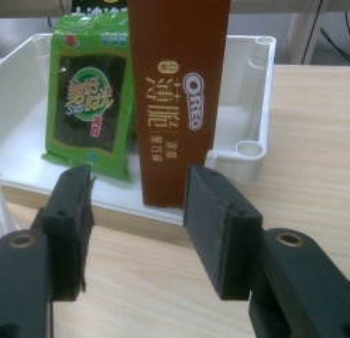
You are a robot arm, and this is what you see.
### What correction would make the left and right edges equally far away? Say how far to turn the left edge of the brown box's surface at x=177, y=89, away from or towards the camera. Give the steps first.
Normal (right, down, forward): [-0.09, 0.68, -0.73]
Result: Turn it 5 degrees towards the camera

